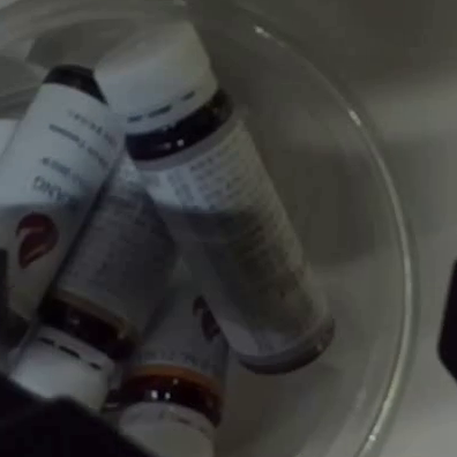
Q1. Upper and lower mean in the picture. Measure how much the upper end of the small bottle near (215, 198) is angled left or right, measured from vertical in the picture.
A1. Left by 26 degrees.

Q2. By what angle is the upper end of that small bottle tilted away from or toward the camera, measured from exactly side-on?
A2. Toward the camera by 21 degrees.

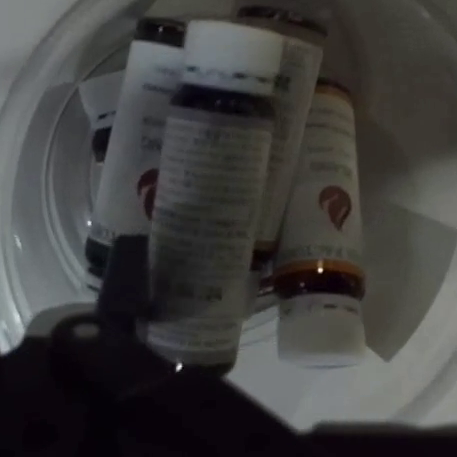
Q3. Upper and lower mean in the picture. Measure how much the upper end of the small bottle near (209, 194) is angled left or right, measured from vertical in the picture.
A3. Right by 9 degrees.

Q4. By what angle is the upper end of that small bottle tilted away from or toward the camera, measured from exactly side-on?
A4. Toward the camera by 4 degrees.

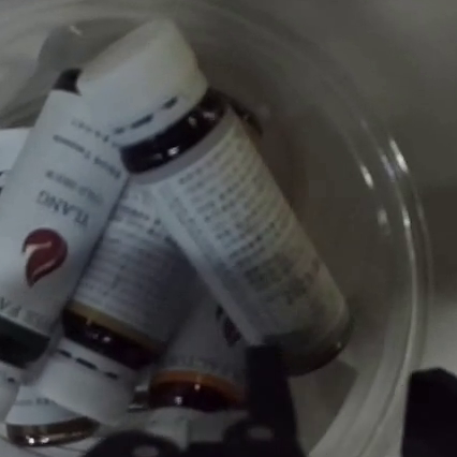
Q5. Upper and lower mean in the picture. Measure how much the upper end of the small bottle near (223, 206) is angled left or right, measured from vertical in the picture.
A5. Left by 36 degrees.

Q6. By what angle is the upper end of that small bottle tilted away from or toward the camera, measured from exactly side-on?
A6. Toward the camera by 15 degrees.

